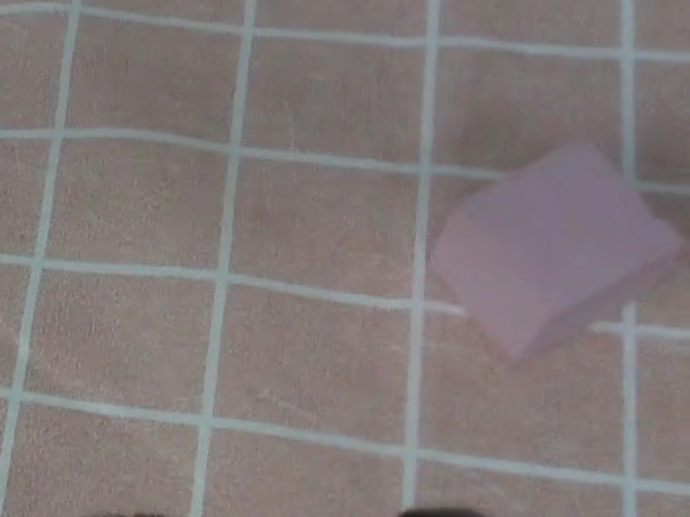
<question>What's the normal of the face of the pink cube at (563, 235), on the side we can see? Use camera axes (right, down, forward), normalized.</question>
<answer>(0.13, -0.41, -0.90)</answer>
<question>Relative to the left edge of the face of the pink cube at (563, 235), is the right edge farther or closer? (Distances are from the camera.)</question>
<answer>farther</answer>
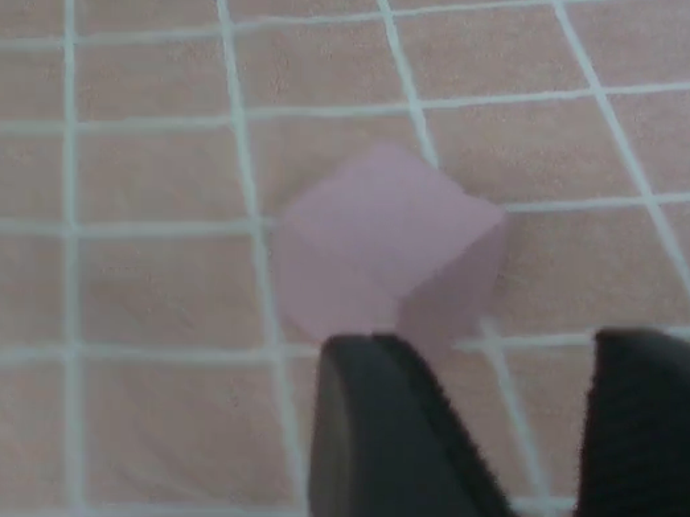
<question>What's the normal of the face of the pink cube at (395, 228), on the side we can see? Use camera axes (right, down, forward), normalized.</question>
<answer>(0.05, -0.64, -0.77)</answer>
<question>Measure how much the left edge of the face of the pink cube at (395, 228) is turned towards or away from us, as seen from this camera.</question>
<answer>6 degrees towards</answer>
